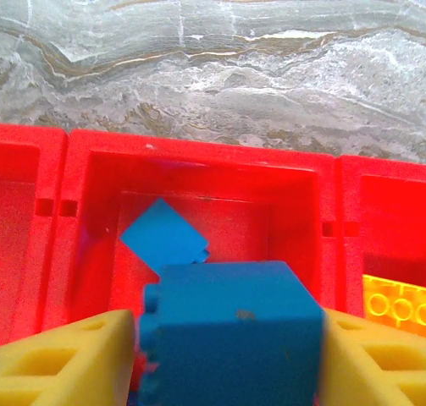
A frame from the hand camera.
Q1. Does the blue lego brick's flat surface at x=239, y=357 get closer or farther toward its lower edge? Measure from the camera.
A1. Farther

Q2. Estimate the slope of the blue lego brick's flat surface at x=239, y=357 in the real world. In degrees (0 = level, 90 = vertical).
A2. 21 degrees

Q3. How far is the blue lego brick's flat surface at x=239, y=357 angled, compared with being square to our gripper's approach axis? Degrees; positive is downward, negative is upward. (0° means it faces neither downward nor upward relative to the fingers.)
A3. -15

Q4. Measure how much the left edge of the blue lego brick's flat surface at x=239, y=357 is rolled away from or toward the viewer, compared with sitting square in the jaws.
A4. 7 degrees toward

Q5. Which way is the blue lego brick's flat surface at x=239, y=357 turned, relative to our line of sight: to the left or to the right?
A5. Right

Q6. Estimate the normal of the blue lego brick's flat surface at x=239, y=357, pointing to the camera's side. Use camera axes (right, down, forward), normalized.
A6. x=0.10, y=0.18, z=-0.98

